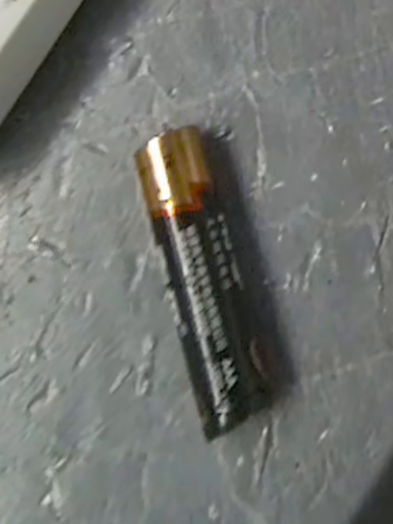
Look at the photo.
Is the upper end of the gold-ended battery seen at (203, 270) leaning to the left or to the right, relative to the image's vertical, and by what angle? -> Left by 15 degrees
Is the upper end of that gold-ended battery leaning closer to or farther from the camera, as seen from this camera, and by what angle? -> Farther by 7 degrees
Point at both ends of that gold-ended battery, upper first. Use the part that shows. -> (165, 132) and (243, 420)
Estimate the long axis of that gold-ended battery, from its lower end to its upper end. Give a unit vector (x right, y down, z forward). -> (-0.37, -0.92, 0.12)
